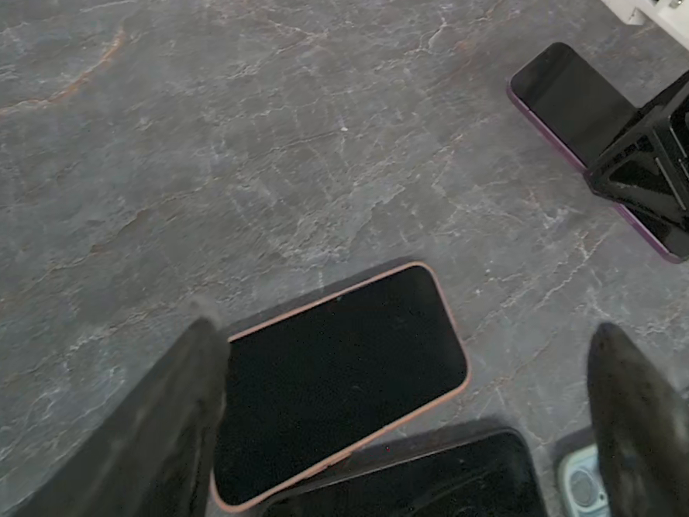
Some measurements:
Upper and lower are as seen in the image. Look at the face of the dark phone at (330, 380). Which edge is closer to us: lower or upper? The lower edge
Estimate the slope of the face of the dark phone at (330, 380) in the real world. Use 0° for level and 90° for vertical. 2°
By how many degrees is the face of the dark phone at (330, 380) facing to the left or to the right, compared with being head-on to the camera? To the right by 4°
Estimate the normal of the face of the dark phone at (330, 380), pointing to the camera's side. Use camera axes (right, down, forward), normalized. x=0.09, y=-0.31, z=-0.95
